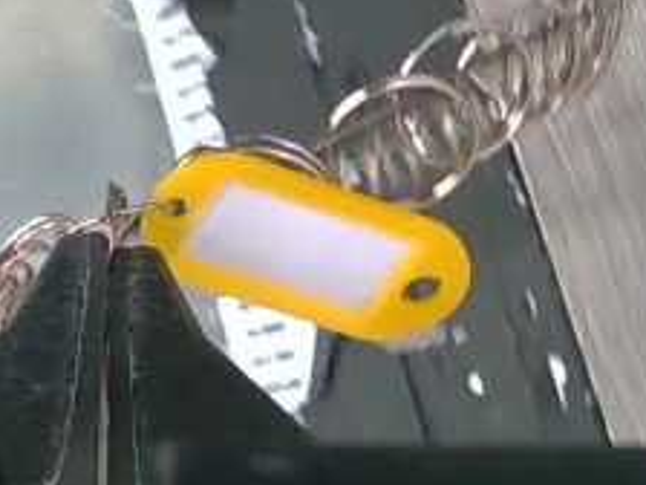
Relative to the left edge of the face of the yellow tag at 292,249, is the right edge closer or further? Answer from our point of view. Further
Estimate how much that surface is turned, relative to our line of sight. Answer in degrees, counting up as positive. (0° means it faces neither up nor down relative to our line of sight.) -30
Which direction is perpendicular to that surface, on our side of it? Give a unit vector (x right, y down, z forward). [0.22, 0.48, -0.85]
